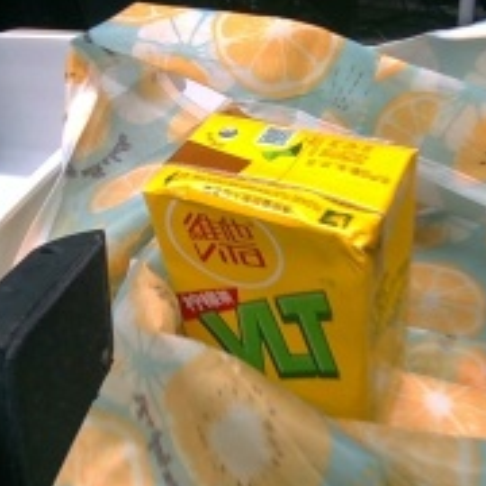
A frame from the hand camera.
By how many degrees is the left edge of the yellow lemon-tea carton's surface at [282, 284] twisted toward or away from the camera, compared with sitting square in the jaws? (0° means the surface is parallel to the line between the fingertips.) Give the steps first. Normal (right, down, forward): (-0.48, 0.61, -0.63)
Line between the fingertips: (1.00, 0.01, -0.04)
Result: away by 27°
